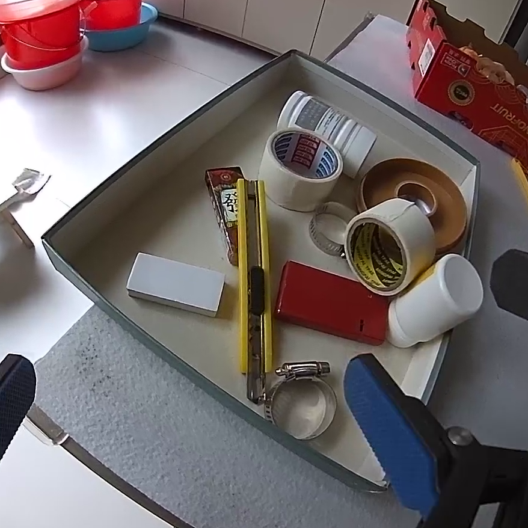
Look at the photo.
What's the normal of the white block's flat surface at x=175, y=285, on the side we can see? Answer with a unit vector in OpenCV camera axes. [0.22, -0.43, -0.87]
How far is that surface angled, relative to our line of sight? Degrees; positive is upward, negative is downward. 22
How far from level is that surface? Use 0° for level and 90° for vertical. 4°.
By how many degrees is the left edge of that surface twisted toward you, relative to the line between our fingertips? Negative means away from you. 2
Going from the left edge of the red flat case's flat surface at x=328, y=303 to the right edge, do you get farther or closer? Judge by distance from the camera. Farther.
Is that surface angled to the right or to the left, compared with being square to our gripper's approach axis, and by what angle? To the right by 3°.
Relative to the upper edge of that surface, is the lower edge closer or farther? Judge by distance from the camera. Closer.
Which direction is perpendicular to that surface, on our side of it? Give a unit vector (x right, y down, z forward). [0.24, -0.43, -0.87]
